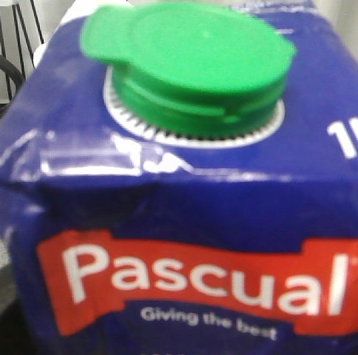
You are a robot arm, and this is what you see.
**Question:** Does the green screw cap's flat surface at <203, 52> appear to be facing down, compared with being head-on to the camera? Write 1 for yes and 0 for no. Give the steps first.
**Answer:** Normal (right, down, forward): x=0.01, y=-0.61, z=-0.79
Result: 0

